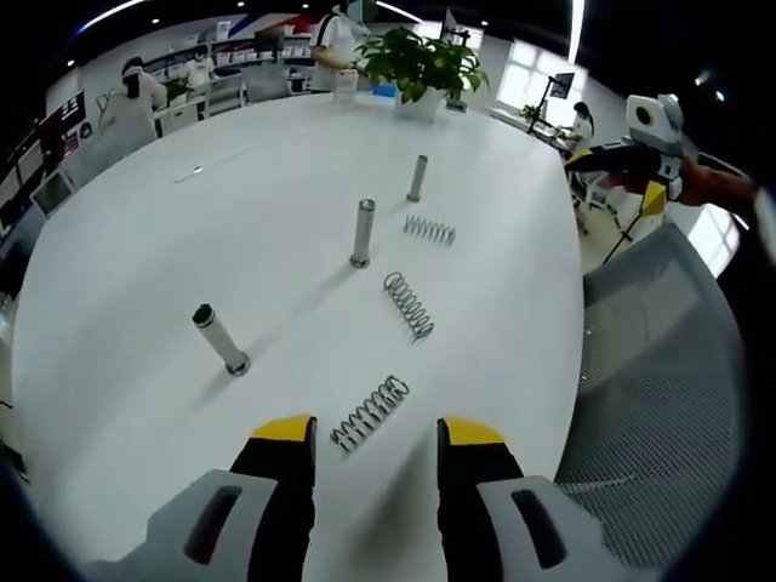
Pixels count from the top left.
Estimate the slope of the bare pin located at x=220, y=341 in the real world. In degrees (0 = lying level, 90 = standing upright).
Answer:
88 degrees
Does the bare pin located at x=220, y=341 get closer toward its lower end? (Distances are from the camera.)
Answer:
No
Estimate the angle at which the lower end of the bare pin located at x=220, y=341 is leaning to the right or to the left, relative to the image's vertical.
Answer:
To the right by 36 degrees
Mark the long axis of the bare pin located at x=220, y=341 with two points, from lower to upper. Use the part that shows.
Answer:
x=245, y=372 and x=197, y=308
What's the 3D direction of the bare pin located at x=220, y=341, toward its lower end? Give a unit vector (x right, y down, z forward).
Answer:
(-0.18, 0.62, 0.76)
